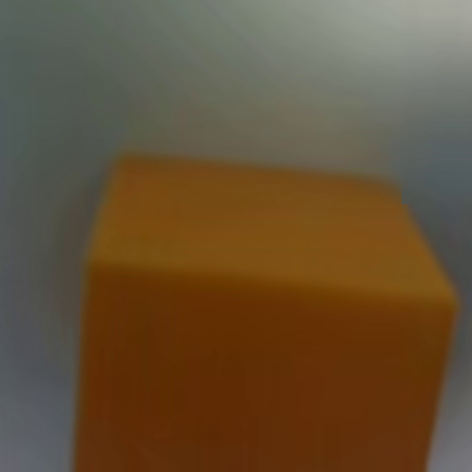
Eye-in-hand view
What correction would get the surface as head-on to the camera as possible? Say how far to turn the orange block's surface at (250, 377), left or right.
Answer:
turn it 3° left
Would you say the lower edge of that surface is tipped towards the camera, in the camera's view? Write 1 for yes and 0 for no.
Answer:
0
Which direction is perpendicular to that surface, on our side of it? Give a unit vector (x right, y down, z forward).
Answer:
x=0.04, y=0.40, z=-0.92
